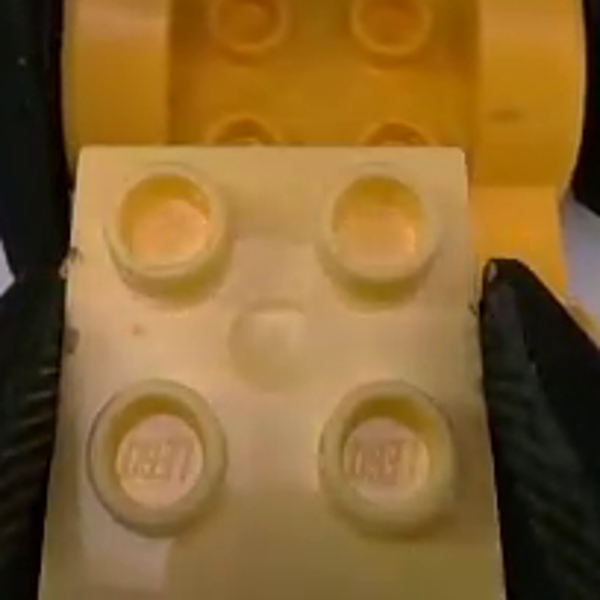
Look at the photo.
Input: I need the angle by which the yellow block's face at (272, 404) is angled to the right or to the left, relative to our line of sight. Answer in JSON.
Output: {"direction": "right", "degrees": 1}
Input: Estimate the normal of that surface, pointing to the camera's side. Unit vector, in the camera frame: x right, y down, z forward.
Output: x=0.03, y=-0.19, z=-0.98
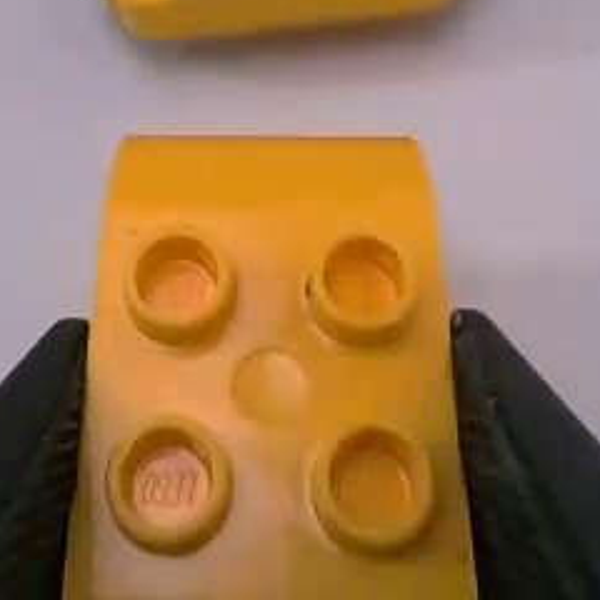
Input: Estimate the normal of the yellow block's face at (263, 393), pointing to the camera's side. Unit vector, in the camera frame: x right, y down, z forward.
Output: x=0.03, y=-0.34, z=-0.94
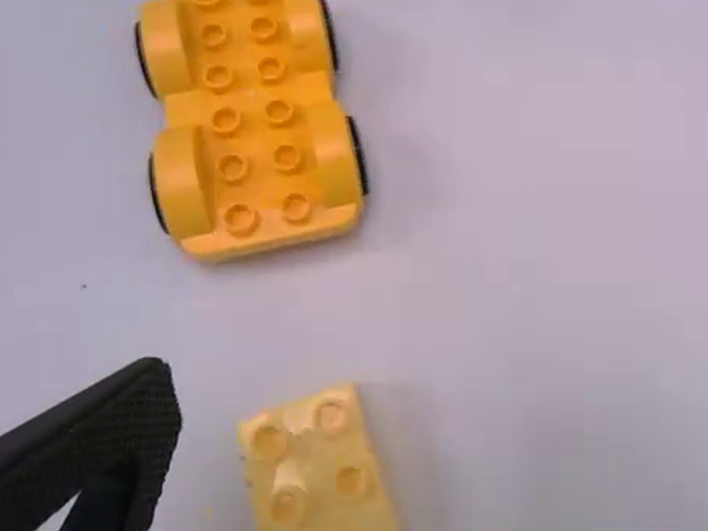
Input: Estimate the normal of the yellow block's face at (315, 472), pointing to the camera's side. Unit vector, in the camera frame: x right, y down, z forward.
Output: x=0.06, y=-0.29, z=-0.95
